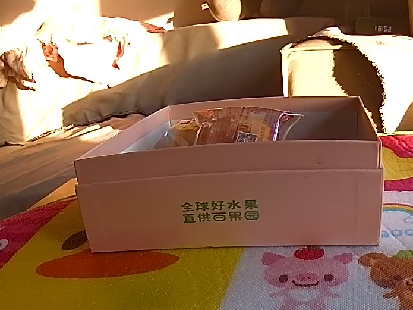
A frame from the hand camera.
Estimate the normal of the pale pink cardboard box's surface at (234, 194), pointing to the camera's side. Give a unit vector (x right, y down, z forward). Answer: x=-0.27, y=0.20, z=-0.94
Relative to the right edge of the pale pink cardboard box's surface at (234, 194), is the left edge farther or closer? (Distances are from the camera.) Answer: farther
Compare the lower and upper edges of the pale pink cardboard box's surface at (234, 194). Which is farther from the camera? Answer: the lower edge
